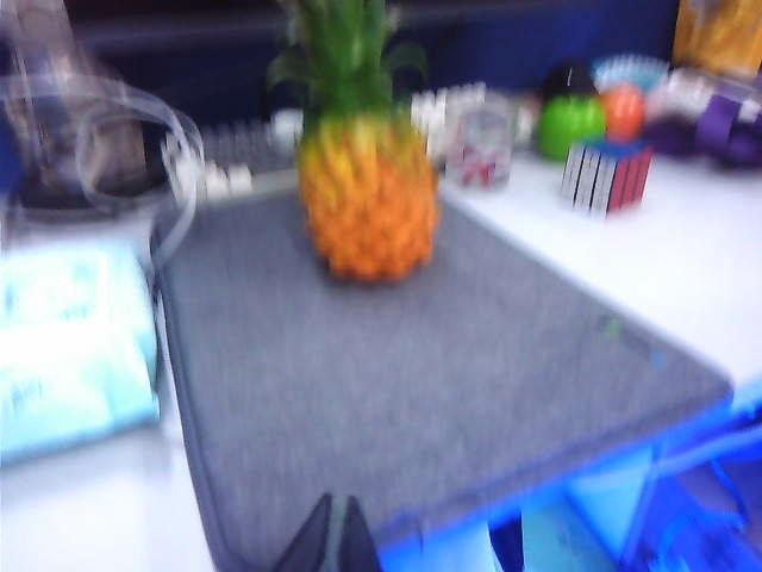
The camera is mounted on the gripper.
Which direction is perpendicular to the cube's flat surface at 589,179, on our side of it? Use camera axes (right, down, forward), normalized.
[-0.84, 0.29, -0.46]
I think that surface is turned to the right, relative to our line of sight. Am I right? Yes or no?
No
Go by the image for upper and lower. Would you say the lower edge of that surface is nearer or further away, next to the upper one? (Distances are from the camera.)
Further away
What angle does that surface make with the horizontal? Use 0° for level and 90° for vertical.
90°
